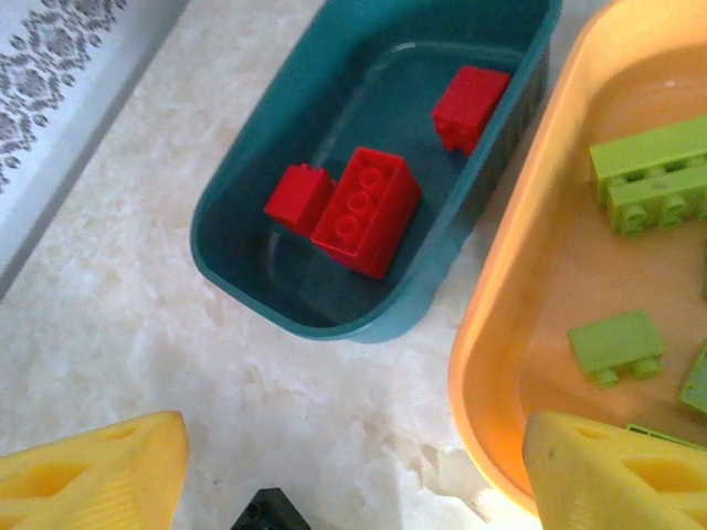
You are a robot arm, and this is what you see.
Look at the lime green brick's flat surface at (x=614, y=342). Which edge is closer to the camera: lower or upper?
the lower edge
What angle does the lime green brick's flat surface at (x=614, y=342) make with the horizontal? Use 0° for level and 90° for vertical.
0 deg
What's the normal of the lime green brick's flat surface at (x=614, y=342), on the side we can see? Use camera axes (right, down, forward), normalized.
[-0.44, -0.35, -0.82]
